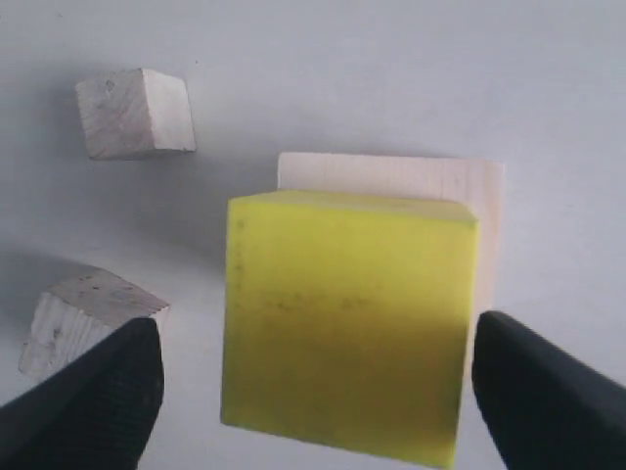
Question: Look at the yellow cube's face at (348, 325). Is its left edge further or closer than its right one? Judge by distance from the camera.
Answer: Further.

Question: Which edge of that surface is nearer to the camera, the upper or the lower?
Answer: Upper.

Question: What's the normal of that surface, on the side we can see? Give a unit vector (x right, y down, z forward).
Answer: x=-0.23, y=0.15, z=-0.96

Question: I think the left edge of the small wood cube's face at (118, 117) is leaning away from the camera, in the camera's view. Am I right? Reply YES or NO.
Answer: YES

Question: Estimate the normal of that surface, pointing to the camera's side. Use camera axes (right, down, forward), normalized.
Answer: x=-0.25, y=0.17, z=-0.95

